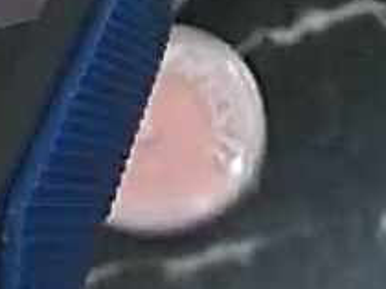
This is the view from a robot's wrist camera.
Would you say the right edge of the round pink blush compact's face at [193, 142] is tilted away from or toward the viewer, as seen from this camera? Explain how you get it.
Normal (right, down, forward): [-0.17, -0.31, -0.94]
Result: Toward.
